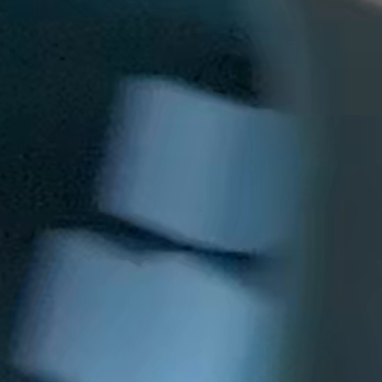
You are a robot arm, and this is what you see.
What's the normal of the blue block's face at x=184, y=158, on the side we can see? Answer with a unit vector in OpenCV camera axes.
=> (-0.82, -0.14, -0.56)
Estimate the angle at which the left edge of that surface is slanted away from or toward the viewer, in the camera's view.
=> 56 degrees away from the viewer
